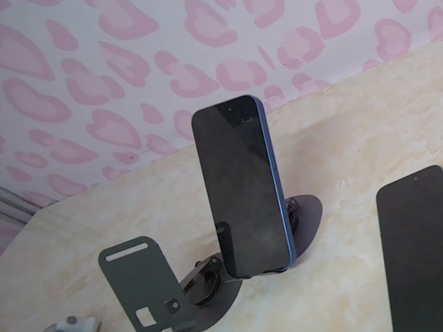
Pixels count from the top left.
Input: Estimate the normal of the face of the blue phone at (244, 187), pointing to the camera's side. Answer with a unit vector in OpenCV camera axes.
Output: [-0.70, -0.01, -0.71]
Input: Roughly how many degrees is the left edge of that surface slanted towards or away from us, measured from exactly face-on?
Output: Away by 42 degrees
